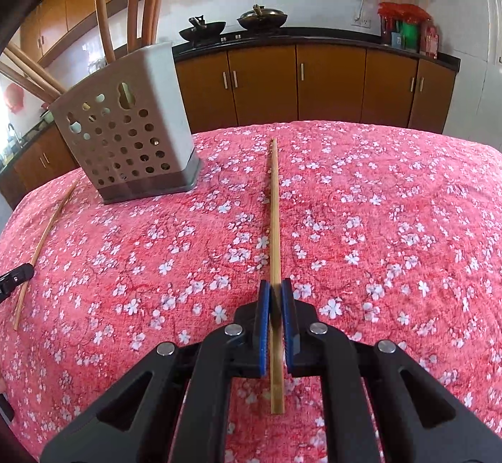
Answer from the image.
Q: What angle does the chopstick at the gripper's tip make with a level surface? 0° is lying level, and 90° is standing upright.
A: 1 deg
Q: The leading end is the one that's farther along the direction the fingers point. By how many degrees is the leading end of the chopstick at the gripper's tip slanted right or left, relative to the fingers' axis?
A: left by 1 deg
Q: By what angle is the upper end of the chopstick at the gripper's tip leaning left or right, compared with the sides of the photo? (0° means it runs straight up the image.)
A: 0 deg
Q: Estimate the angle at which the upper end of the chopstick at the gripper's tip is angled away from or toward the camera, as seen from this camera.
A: away from the camera by 42 deg
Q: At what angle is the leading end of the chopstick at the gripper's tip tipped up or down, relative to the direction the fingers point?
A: up by 36 deg
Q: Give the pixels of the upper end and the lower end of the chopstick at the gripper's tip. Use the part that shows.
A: (274, 138) and (276, 414)
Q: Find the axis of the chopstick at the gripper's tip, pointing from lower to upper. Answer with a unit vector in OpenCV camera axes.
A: [0.06, -0.78, 0.62]
